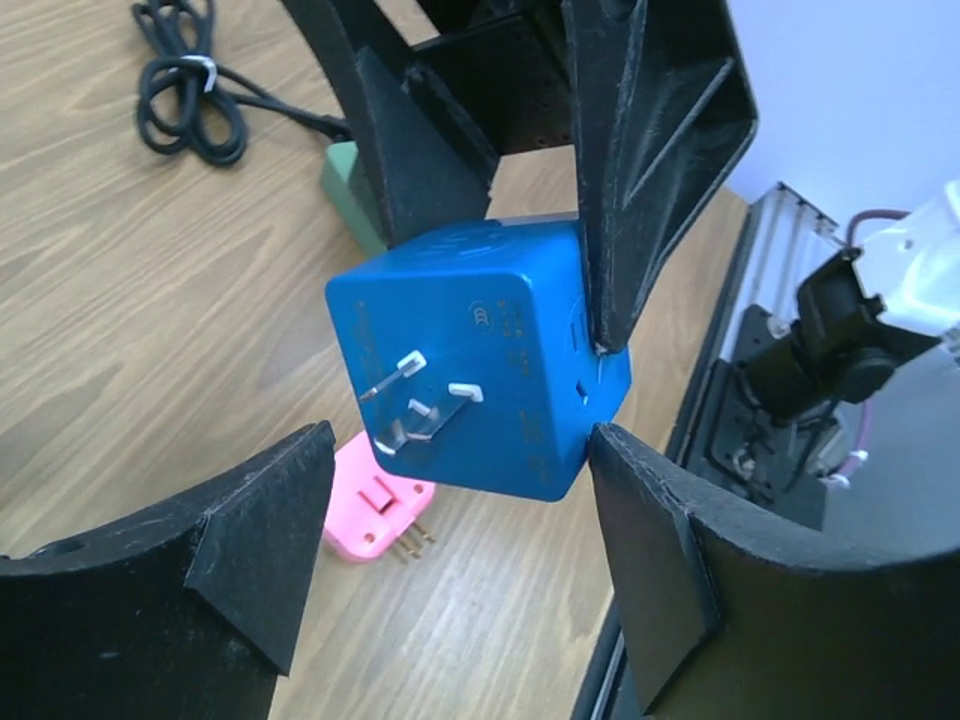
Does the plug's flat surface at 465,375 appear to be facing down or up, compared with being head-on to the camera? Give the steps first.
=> Normal (right, down, forward): x=-0.48, y=0.39, z=-0.79
Result: Down
